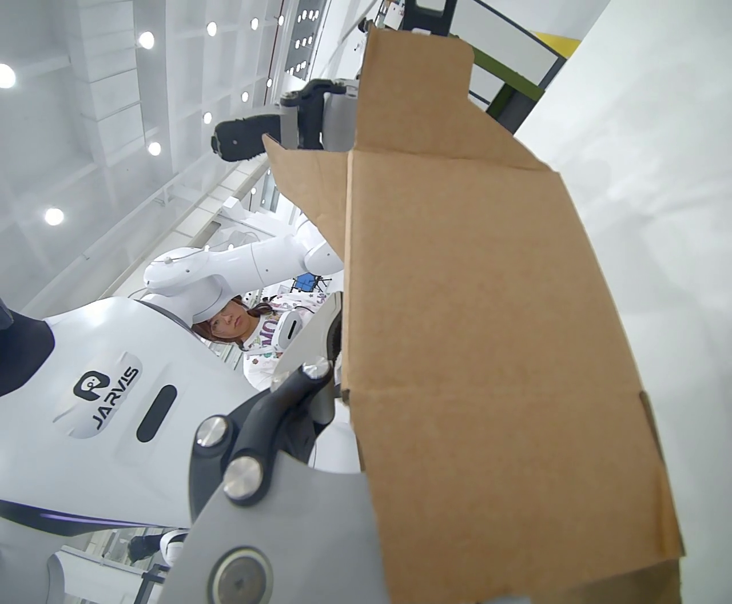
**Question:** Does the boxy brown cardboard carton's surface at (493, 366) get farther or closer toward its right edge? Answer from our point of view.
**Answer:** Farther.

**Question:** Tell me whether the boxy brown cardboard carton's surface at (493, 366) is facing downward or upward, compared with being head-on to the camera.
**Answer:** Up.

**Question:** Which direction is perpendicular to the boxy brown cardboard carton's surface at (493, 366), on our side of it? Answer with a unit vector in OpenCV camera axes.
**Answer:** (0.08, -0.38, -0.92)

